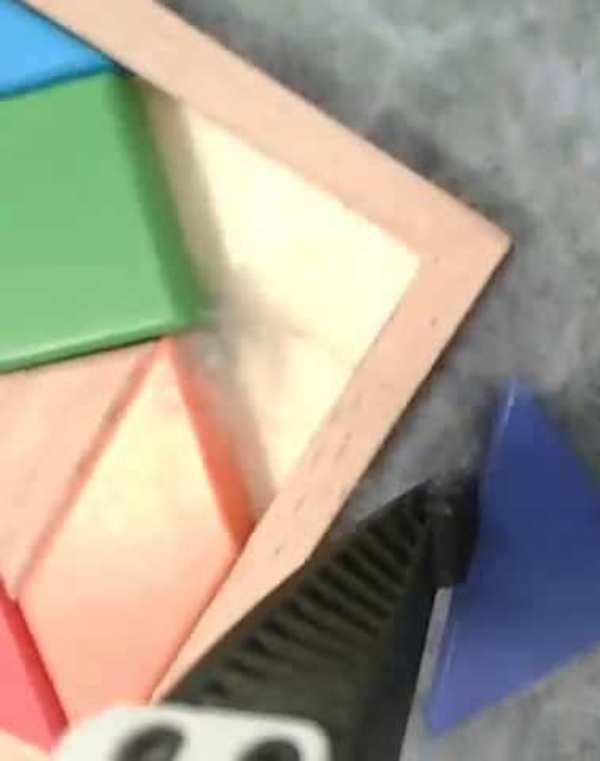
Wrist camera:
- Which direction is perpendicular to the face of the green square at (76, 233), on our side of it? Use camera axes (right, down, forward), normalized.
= x=-0.24, y=0.13, z=-0.96
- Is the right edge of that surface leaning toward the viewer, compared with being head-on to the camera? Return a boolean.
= true
